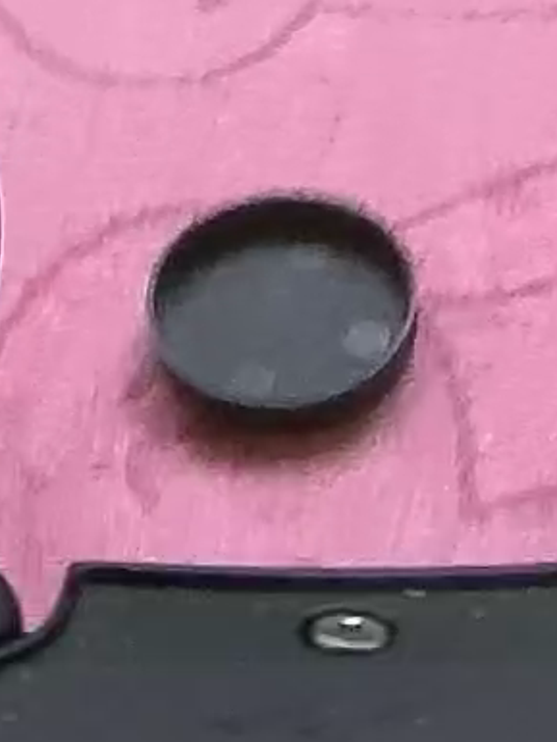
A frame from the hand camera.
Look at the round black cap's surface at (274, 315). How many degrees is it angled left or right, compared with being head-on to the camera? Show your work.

Normal (right, down, forward): (-0.09, -0.62, -0.78)
Result: left by 7°

